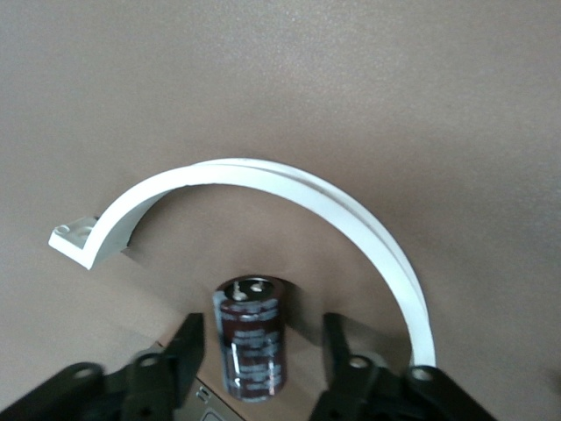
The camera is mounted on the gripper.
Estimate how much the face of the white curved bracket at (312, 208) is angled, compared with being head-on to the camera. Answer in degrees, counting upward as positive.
-13

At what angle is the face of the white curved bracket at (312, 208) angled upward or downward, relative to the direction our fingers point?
Down by 9 degrees

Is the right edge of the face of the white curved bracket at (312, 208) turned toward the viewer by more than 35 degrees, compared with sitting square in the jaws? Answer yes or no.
No

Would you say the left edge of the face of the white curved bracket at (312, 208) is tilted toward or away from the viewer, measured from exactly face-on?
Away

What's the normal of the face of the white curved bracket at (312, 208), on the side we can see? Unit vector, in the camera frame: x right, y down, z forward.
x=-0.28, y=0.23, z=-0.93

